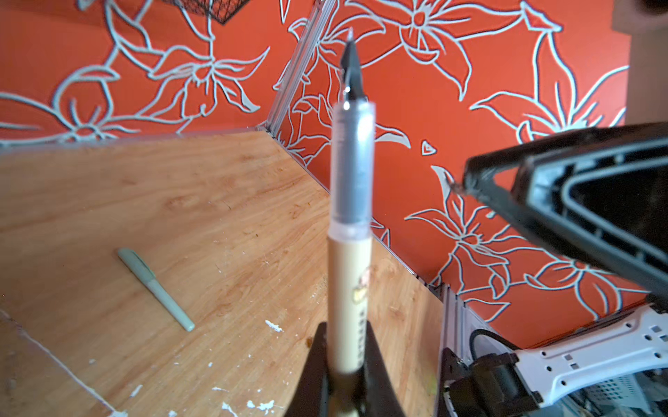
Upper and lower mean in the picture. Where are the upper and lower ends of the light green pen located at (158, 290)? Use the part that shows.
(122, 247) and (191, 330)
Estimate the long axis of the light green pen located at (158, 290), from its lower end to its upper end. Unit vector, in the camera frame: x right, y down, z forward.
x=-0.73, y=-0.68, z=0.11
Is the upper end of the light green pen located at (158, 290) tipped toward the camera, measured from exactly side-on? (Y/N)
N
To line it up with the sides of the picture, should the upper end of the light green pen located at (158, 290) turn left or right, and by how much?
Turn it 40° right
